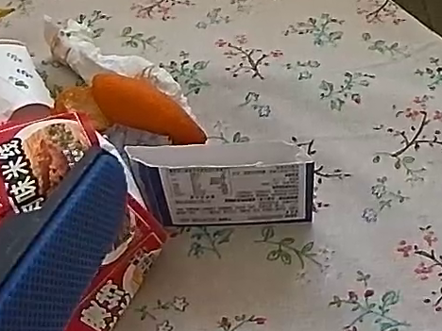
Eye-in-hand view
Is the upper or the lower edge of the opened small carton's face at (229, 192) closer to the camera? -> The upper edge
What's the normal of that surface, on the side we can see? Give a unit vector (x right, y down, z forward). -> x=0.00, y=0.74, z=-0.67
